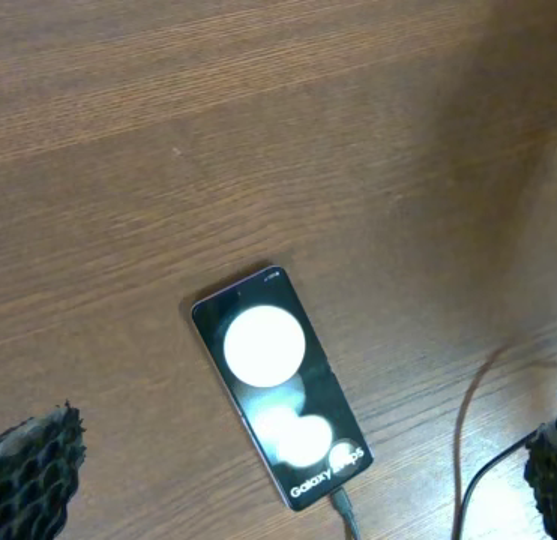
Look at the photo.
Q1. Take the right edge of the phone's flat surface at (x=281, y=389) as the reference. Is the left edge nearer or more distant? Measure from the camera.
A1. Nearer

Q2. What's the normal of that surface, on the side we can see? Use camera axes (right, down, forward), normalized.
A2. [0.20, 0.00, -0.98]

